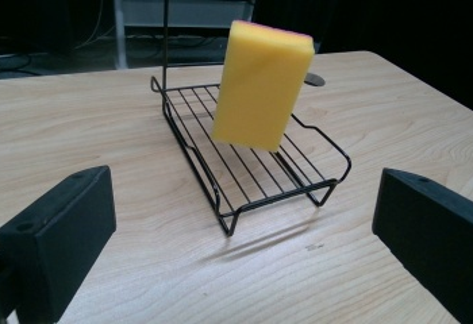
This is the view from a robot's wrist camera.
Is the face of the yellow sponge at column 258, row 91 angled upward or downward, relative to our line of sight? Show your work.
Normal (right, down, forward): (-0.04, 0.65, -0.76)
Result: downward

